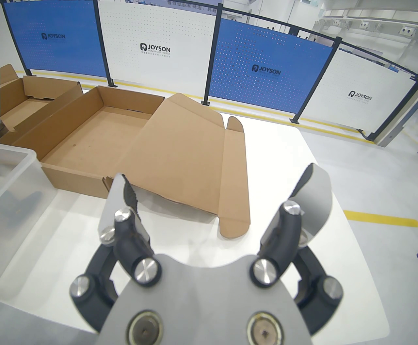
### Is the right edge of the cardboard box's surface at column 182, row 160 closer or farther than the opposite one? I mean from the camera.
farther

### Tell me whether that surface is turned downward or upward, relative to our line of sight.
up

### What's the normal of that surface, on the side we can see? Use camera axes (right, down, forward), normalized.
x=0.44, y=-0.56, z=-0.70

